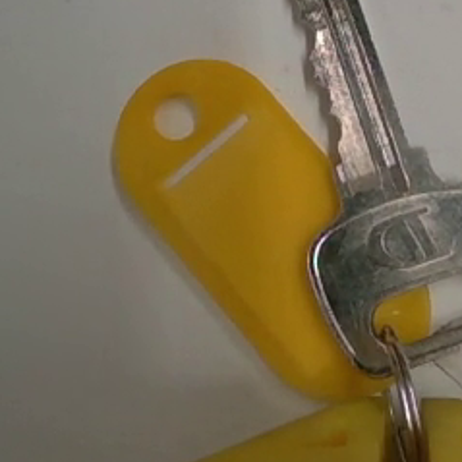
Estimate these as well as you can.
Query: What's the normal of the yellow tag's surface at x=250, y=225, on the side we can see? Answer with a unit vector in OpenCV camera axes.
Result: [-0.27, 0.05, -0.96]
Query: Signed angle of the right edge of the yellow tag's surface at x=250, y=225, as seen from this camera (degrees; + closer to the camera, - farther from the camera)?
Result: 14
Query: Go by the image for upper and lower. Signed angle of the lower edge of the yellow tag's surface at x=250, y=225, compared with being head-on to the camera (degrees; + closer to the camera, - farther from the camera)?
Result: -2
